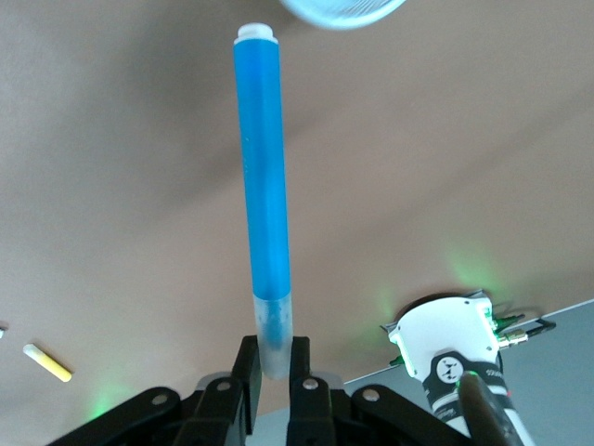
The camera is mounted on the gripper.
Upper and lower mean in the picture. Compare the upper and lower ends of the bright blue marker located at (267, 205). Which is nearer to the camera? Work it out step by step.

Ends: lower (279, 378); upper (255, 23)
Axis, upper to lower (right, down, forward): x=0.04, y=0.95, z=0.32
Result: the upper end

